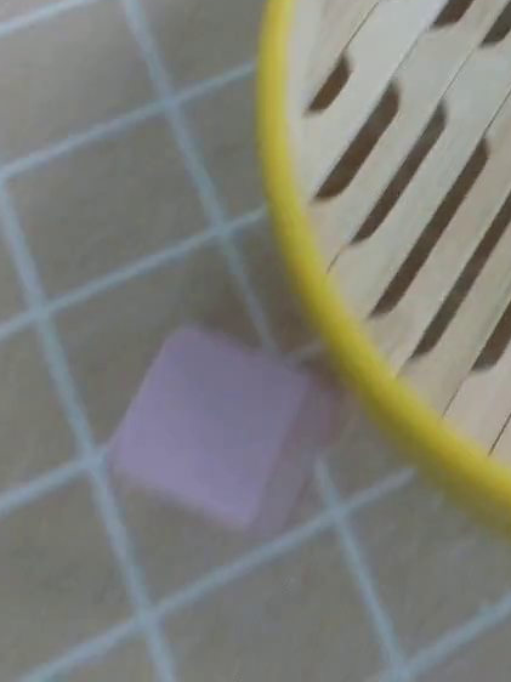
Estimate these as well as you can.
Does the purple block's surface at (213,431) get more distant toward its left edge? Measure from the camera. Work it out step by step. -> Normal (right, down, forward): (-0.21, -0.27, -0.94)
Result: yes
